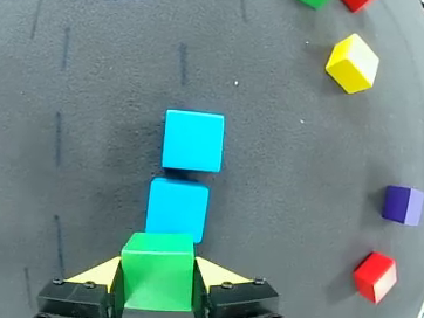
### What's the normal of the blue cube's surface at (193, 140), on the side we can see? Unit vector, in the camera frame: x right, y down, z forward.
(0.19, -0.01, -0.98)

